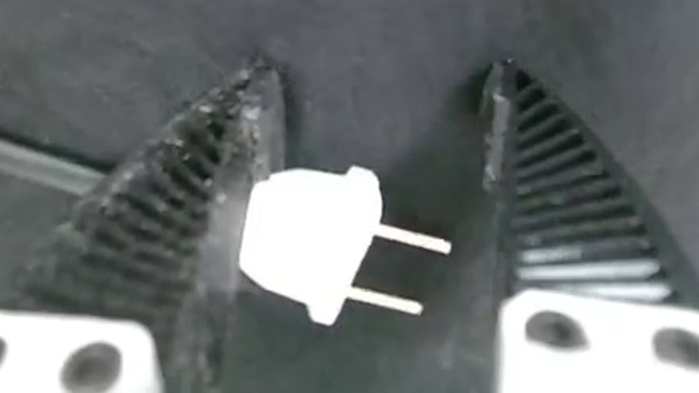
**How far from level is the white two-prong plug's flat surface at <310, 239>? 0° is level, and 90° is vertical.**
2 deg

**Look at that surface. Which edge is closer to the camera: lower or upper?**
The upper edge

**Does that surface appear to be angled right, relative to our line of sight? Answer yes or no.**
Yes

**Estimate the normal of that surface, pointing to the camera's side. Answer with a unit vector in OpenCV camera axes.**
(0.23, 0.57, -0.79)

